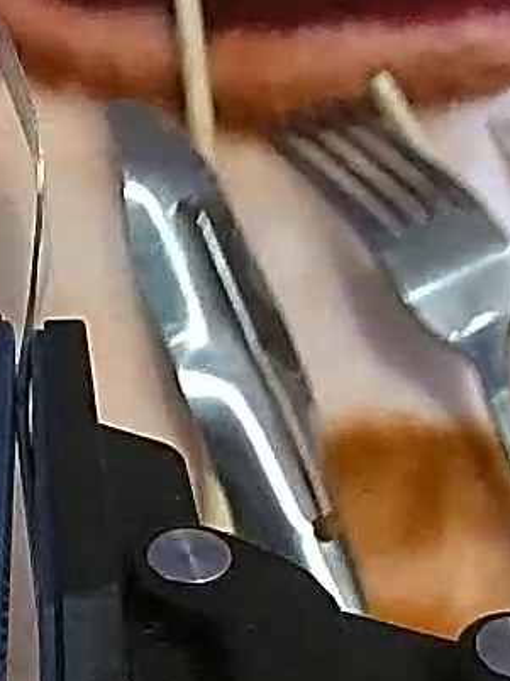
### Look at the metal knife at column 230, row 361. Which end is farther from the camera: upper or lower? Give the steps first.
Ends: upper column 126, row 98; lower column 328, row 623
Axis, lower to upper (right, down, forward): x=-0.36, y=-0.89, z=0.28
Result: upper

